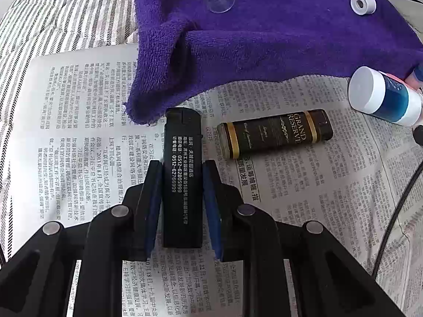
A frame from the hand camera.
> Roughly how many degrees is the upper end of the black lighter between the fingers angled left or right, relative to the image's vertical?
0 deg
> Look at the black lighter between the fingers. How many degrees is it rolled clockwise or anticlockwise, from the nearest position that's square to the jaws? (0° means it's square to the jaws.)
clockwise by 1 deg
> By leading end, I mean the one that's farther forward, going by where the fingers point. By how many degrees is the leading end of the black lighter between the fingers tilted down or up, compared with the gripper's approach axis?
up by 47 deg
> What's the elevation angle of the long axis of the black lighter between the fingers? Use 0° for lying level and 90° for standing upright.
3 deg
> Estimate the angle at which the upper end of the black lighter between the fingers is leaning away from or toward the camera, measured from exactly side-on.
away from the camera by 11 deg
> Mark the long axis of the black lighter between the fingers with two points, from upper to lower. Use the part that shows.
(x=183, y=107) and (x=182, y=248)
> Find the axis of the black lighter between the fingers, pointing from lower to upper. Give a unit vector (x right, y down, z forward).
(-0.04, -0.97, 0.26)
